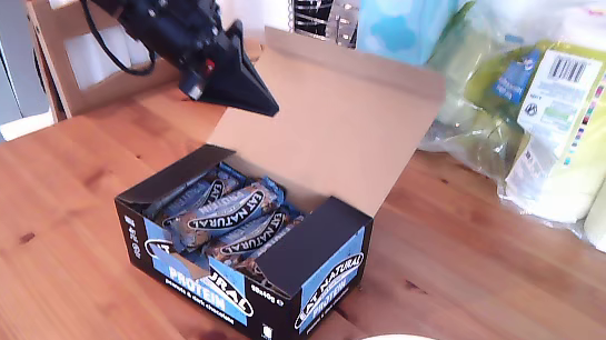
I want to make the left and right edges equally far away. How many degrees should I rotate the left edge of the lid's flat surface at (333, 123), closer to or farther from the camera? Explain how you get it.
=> Normal (right, down, forward): x=-0.30, y=-0.44, z=-0.85
Result: Turn it 17 deg closer to the camera
